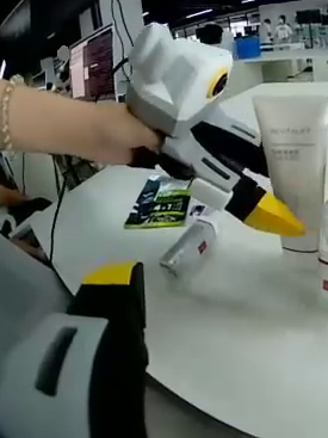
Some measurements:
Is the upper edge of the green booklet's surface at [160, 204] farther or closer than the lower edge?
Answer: Farther
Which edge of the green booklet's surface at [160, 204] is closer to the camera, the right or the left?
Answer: Right
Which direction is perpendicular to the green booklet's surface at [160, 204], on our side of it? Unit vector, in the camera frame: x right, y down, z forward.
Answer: (-0.35, -0.74, -0.57)
